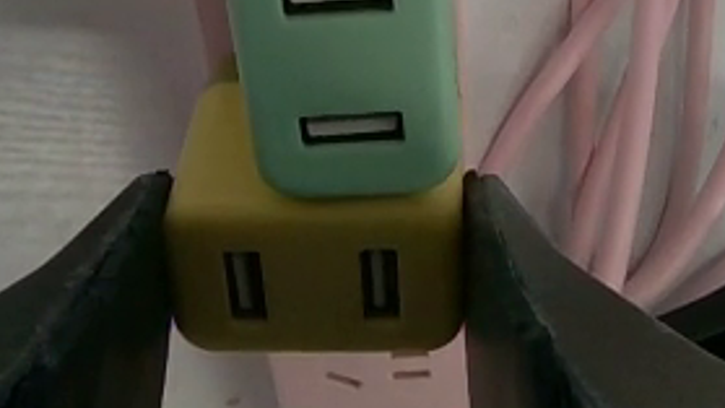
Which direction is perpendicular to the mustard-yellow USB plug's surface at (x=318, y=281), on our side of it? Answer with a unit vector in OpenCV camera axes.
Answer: (-0.04, 0.58, -0.82)
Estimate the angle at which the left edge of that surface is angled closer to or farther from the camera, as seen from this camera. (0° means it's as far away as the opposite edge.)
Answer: 5 degrees farther
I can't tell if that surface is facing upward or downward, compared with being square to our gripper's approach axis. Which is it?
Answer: up
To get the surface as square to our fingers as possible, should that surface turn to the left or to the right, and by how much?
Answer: turn it 2 degrees right
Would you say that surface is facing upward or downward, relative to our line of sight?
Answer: down
